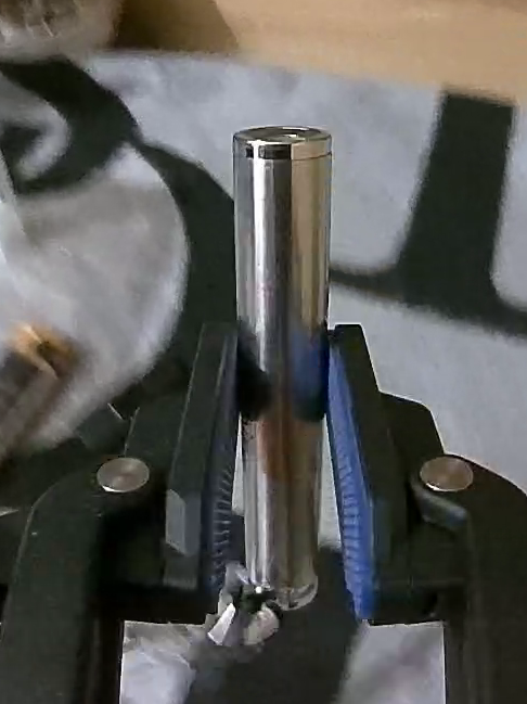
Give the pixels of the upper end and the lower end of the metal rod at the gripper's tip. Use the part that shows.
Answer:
(284, 127) and (278, 609)
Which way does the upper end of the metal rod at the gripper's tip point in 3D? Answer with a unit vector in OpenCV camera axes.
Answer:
[0.00, -0.93, -0.38]
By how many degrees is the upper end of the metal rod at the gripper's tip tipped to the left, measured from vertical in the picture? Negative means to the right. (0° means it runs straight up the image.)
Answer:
-1
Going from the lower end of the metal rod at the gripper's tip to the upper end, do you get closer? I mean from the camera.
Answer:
yes
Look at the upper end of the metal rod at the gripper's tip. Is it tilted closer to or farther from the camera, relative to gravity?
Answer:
farther from the camera
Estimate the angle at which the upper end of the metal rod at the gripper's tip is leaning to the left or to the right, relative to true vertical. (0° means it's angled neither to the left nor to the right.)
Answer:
4 degrees to the right
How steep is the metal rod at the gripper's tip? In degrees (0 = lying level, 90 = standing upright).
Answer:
57 degrees
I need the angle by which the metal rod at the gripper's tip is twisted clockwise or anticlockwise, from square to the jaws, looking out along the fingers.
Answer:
0 degrees
